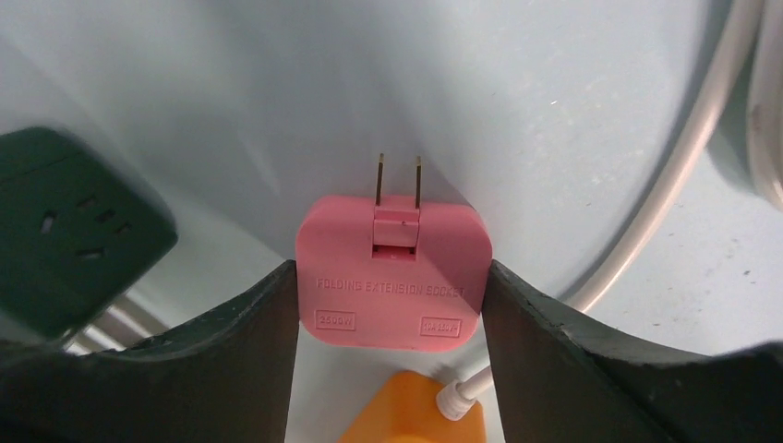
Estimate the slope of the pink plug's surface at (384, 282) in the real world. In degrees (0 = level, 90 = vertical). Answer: 6°
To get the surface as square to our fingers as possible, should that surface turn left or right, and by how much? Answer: Turn it left by 1°
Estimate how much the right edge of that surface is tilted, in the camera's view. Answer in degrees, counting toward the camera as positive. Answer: 1
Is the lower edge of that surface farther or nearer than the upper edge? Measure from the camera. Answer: Farther
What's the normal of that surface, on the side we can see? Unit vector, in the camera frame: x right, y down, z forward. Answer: (0.00, 0.38, -0.93)
